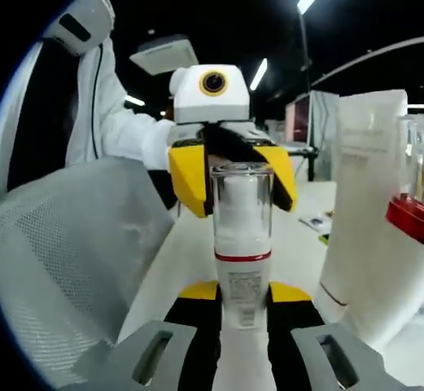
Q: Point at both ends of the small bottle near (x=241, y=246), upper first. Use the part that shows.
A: (x=236, y=162) and (x=248, y=328)
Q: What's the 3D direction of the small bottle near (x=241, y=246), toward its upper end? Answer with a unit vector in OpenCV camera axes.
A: (-0.09, -0.99, -0.12)
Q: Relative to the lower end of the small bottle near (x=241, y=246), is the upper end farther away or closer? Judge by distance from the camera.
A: Closer
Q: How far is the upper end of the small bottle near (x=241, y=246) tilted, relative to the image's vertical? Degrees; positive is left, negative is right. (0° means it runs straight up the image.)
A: 4
